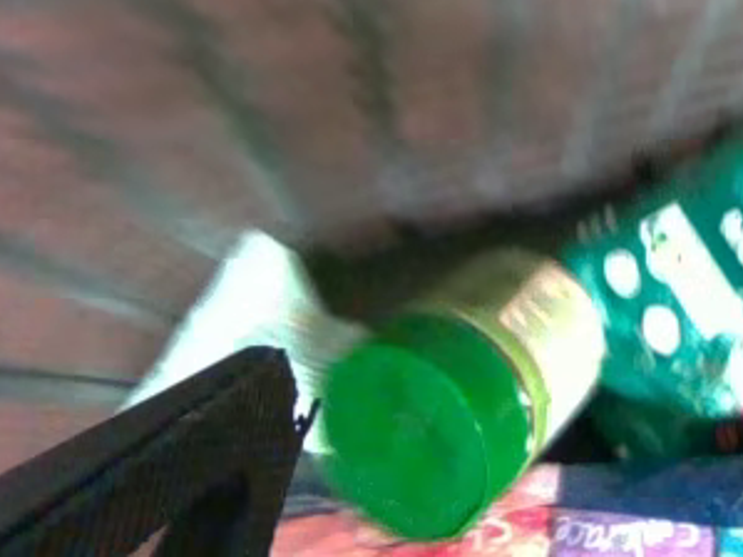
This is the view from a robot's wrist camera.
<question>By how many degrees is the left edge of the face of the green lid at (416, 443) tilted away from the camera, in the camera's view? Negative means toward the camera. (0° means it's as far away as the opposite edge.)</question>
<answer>40</answer>
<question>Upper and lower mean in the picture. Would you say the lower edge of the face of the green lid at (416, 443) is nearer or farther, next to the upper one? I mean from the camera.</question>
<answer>Farther</answer>
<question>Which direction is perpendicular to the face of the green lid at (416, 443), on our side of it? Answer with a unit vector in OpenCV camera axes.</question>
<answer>(-0.66, 0.16, -0.74)</answer>
